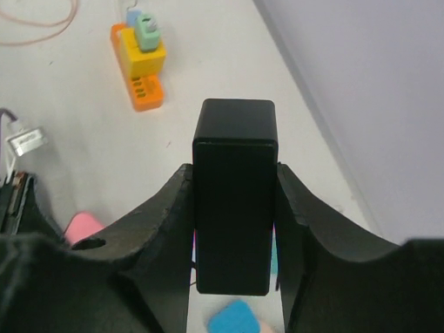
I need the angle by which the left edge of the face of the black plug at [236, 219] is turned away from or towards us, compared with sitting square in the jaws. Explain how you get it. Normal (right, down, forward): x=-0.06, y=0.44, z=-0.90
Line between the fingertips: x=1.00, y=0.00, z=-0.05
Result: 1 degree away from us.
